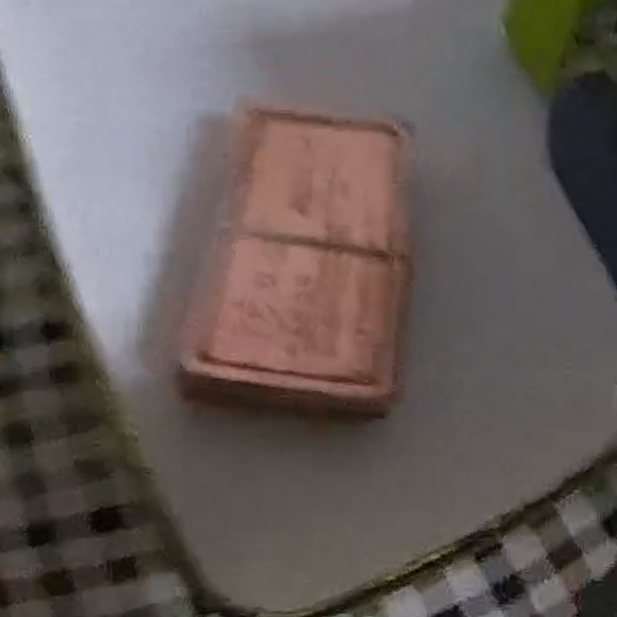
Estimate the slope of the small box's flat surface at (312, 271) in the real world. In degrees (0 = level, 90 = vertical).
1°

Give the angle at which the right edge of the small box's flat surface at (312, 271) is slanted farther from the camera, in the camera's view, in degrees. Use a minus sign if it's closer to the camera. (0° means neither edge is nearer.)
5

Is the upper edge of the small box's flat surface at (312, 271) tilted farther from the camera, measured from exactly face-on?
yes

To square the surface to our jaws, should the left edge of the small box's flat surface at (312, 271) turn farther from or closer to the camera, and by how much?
0°

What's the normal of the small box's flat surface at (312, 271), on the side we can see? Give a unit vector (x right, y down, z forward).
(0.08, -0.39, -0.92)

